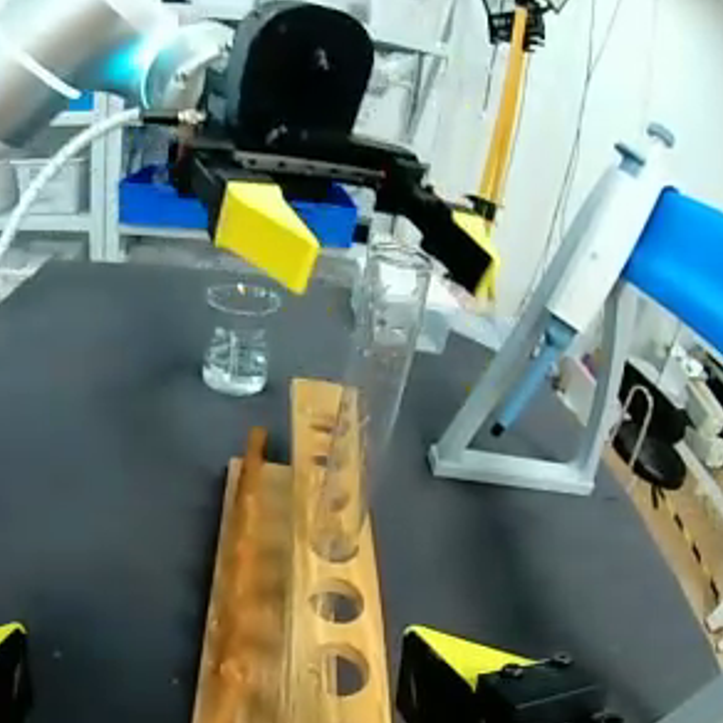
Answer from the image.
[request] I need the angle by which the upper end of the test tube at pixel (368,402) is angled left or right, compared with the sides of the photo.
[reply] Right by 15 degrees
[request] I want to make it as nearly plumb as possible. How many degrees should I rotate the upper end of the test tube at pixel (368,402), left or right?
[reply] 0 degrees
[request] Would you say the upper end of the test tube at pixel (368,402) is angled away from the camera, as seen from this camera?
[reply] No
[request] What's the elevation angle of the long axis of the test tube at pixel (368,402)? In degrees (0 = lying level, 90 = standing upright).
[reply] 89 degrees
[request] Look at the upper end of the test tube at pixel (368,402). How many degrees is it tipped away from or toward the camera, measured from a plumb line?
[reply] Away from the camera by 1 degree
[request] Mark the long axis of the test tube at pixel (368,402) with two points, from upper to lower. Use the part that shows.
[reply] (407,245) and (321,557)
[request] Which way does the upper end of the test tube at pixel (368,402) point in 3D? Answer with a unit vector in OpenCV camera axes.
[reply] [0.22, -0.88, -0.42]
